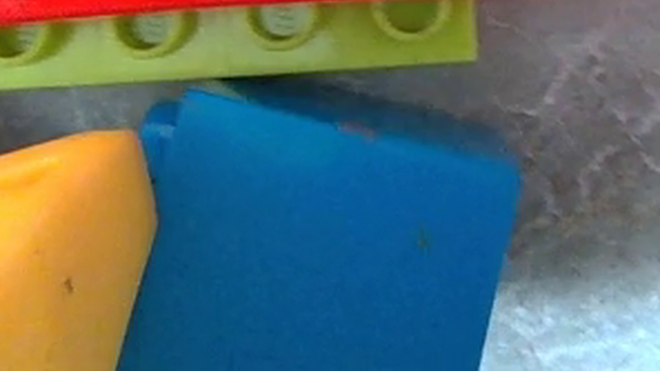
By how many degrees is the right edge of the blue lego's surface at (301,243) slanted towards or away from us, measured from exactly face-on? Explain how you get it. Normal (right, down, forward): [-0.09, 0.21, -0.97]
Result: 7 degrees towards us.
